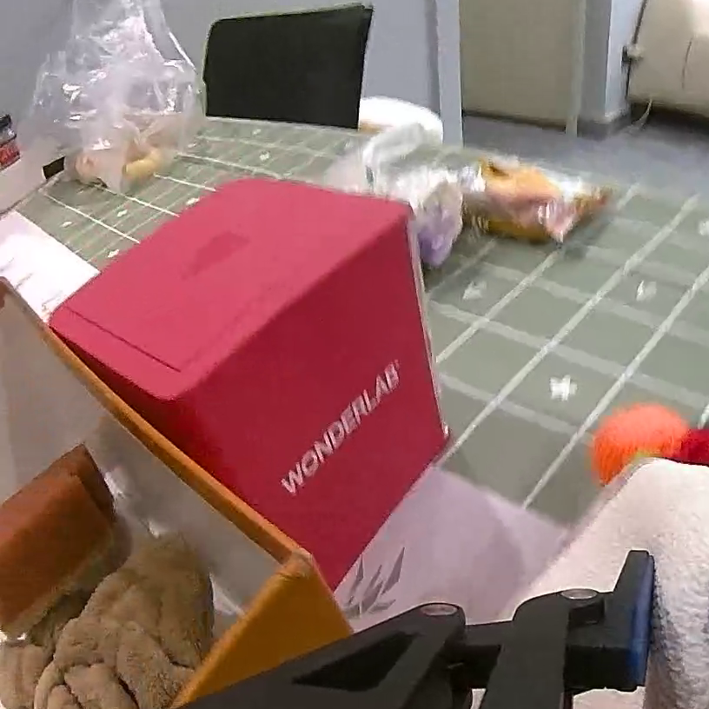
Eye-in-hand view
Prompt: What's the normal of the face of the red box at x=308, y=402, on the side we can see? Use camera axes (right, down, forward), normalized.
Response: (0.74, 0.26, -0.63)

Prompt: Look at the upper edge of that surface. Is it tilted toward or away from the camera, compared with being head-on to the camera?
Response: toward

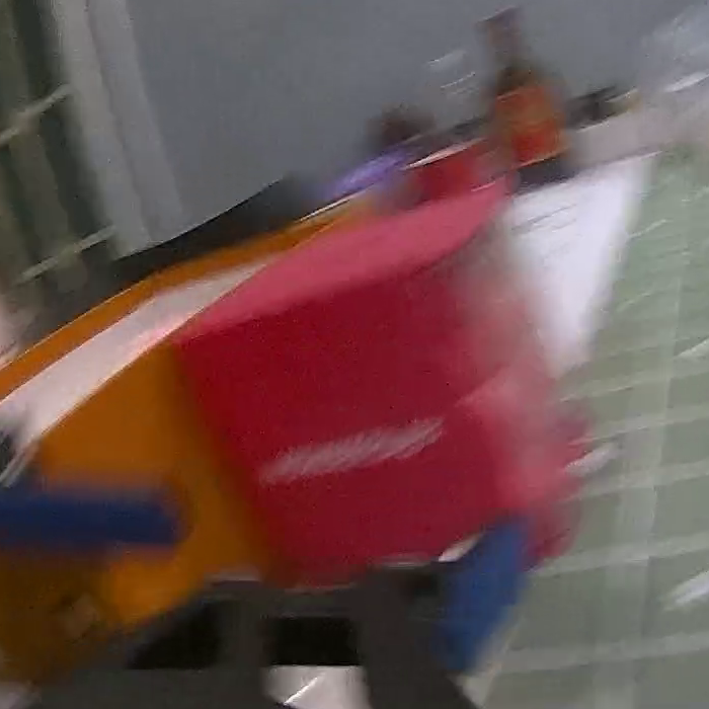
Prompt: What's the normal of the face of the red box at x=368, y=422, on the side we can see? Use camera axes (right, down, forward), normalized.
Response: (-0.31, 0.42, -0.85)

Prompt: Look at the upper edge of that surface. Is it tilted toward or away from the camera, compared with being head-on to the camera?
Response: toward

